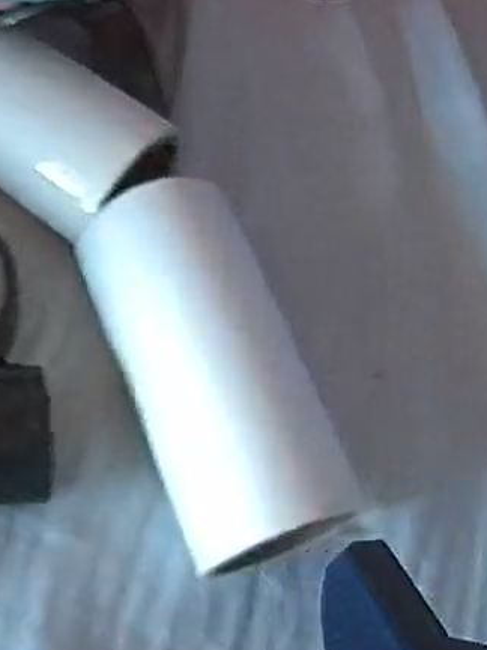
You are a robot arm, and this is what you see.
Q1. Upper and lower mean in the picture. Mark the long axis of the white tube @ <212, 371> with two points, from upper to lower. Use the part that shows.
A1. <134, 189> and <286, 554>

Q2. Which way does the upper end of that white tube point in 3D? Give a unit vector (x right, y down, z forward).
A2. [-0.38, -0.86, 0.34]

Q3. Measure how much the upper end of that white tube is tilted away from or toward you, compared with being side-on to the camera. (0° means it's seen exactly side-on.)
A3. away by 19 degrees

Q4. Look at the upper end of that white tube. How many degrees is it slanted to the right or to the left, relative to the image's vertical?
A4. left by 23 degrees

